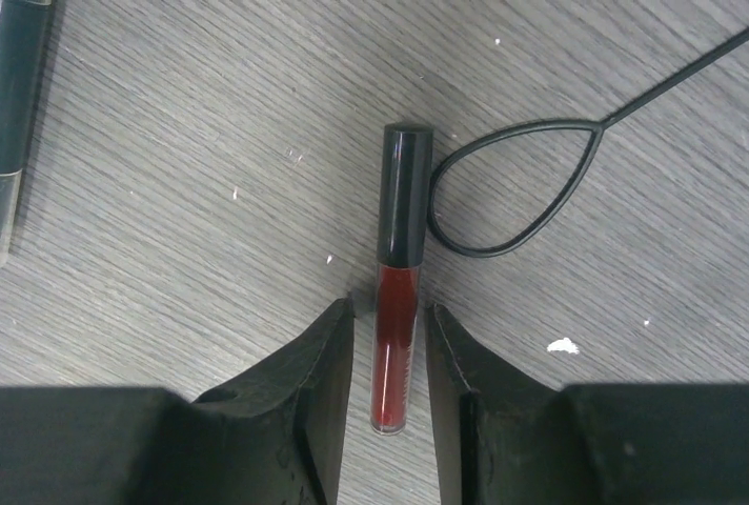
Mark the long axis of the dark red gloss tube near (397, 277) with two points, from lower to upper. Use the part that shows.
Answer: (388, 434) and (407, 123)
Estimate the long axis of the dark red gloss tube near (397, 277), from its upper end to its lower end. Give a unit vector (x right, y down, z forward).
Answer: [-0.03, 0.91, 0.41]
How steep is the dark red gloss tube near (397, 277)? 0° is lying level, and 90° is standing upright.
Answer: 0°
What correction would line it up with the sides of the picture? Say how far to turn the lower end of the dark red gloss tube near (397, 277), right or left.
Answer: turn it right by 4°
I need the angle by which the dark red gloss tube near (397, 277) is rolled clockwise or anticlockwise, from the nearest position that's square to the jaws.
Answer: clockwise by 3°
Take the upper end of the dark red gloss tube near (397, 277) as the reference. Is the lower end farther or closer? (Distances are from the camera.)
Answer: farther
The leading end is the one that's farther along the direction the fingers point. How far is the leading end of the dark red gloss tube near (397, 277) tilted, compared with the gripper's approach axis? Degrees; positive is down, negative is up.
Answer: -65
